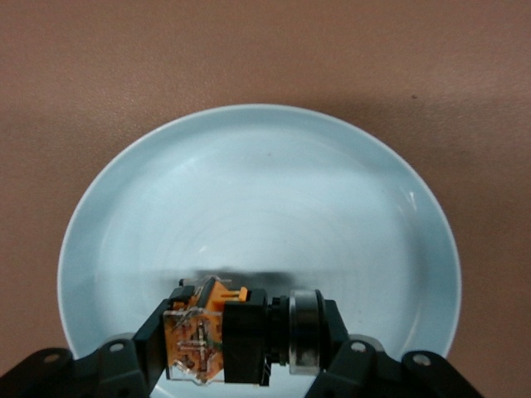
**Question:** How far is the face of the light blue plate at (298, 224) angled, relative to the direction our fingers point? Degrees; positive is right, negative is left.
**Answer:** -2

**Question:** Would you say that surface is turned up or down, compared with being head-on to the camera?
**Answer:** Down.

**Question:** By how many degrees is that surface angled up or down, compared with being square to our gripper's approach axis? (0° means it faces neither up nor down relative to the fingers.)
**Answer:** Down by 10 deg.

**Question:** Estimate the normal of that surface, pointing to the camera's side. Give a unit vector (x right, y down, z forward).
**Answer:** [-0.04, 0.25, -0.97]

